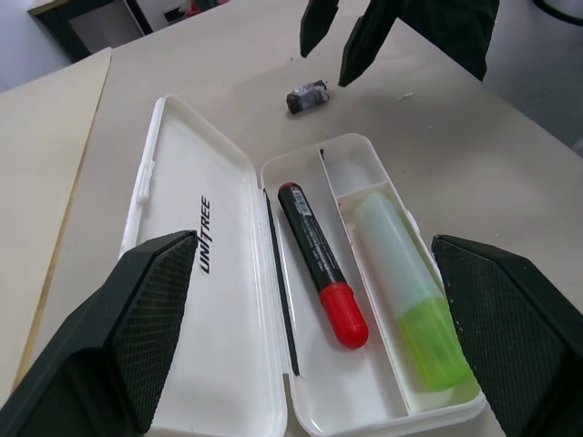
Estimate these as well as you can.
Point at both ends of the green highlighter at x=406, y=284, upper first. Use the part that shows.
x=368, y=195 and x=449, y=387
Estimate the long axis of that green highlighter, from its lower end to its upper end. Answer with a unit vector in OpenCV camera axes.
(-0.11, -0.67, 0.73)
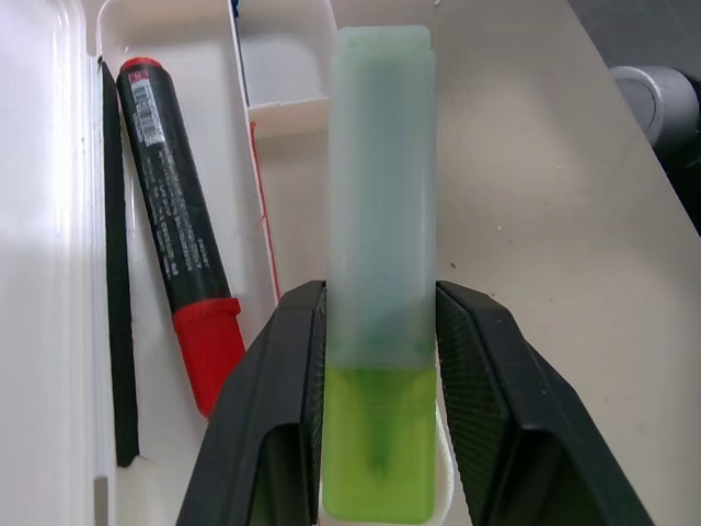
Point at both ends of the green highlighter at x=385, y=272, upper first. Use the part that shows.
x=386, y=26 and x=382, y=521
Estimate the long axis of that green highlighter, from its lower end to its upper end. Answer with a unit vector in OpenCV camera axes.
(0.01, -1.00, 0.08)
